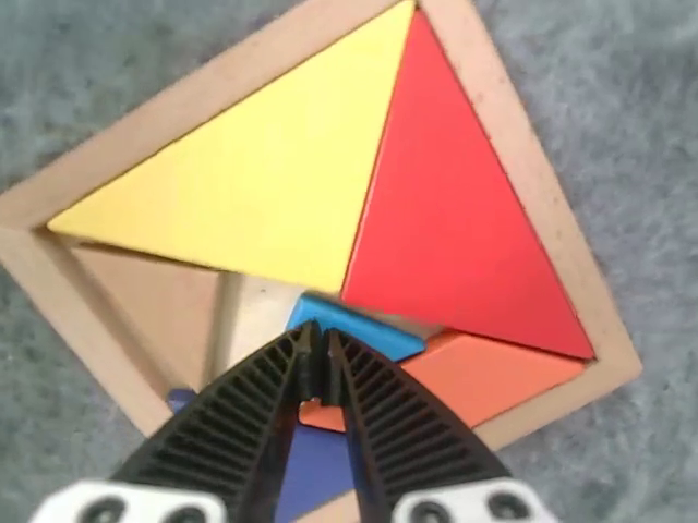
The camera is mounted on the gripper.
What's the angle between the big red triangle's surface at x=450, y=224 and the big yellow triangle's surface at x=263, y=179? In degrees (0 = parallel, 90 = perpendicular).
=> 0 deg
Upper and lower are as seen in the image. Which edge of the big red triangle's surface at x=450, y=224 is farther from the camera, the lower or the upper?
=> the lower edge
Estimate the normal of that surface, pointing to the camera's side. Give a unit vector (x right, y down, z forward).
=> x=0.05, y=0.23, z=-0.97
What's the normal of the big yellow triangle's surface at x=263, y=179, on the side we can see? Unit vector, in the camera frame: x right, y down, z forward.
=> x=0.05, y=0.24, z=-0.97
